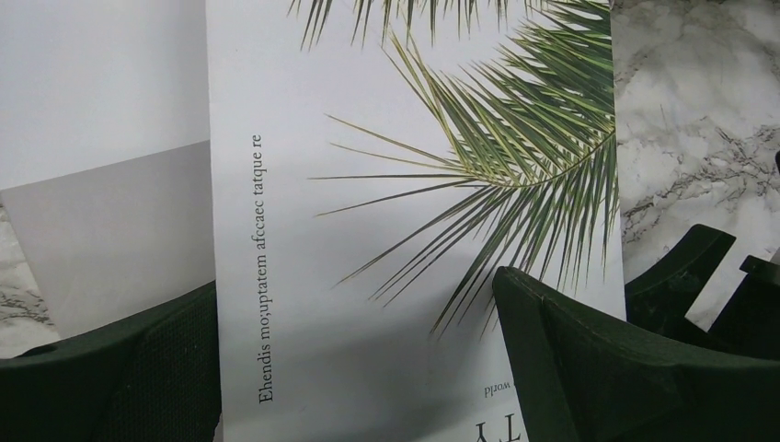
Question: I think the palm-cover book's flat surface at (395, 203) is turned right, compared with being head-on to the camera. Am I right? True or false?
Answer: True.

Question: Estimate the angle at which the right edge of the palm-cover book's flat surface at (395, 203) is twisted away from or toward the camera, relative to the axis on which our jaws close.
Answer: 18° away from the camera.

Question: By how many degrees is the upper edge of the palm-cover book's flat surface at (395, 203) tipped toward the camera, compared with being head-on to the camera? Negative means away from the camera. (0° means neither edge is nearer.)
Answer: -6

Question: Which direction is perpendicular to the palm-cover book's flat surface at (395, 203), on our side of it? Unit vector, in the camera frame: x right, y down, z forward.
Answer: (0.31, -0.06, -0.95)

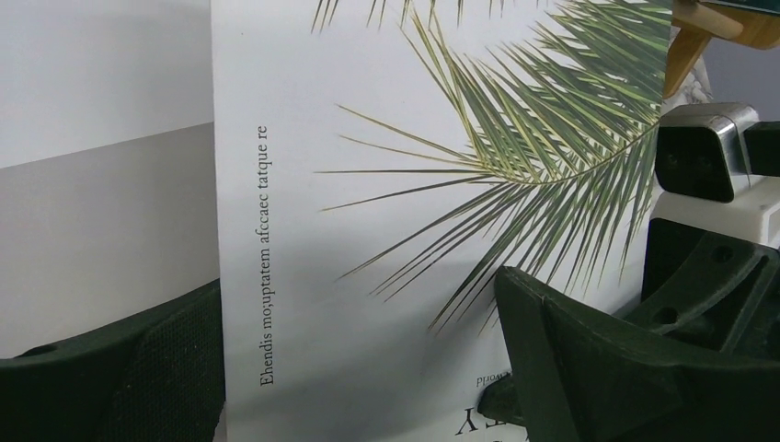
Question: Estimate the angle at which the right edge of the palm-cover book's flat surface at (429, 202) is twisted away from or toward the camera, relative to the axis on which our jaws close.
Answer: 22° away from the camera.

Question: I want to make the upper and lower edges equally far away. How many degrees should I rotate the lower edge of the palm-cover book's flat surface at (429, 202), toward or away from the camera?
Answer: Turn it 4° toward the camera.

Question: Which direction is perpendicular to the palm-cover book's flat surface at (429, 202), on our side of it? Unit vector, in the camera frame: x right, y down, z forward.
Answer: (0.37, 0.10, -0.92)

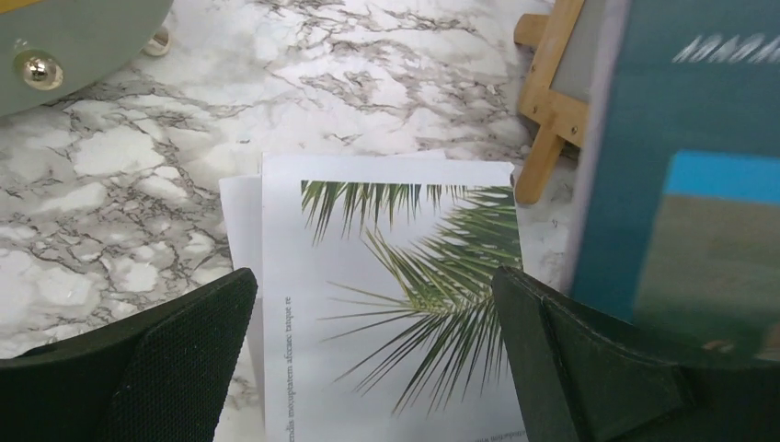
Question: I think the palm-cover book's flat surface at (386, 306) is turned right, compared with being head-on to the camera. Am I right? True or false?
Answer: True.

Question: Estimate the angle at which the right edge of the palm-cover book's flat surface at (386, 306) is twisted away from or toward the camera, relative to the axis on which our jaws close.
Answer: 17° away from the camera.

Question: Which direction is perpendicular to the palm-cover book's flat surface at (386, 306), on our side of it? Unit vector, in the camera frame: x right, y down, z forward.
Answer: (0.30, -0.24, -0.92)

